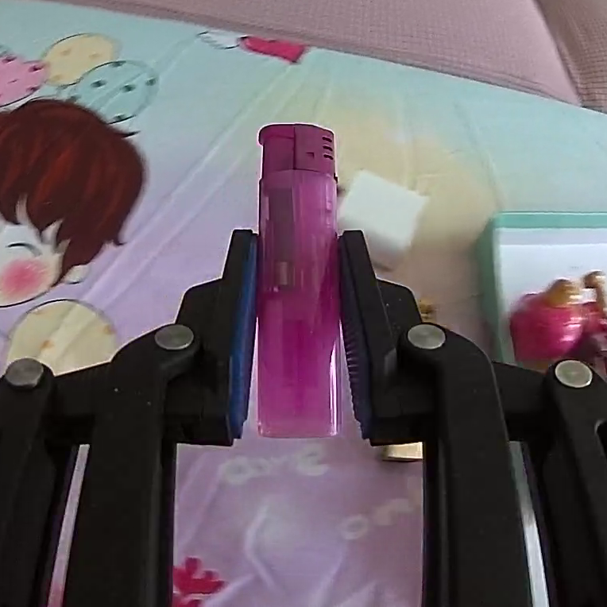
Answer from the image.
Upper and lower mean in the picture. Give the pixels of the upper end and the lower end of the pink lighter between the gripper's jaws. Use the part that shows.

(298, 124) and (299, 437)

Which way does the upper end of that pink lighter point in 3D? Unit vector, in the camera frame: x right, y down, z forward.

x=-0.01, y=-1.00, z=-0.02

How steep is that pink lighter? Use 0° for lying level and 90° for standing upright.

24°.

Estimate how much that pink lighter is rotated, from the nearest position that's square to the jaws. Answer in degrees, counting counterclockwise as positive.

0

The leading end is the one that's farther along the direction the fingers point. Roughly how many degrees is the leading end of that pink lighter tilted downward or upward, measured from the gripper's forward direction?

Up by 54°.

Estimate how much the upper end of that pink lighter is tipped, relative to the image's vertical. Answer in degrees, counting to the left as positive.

0

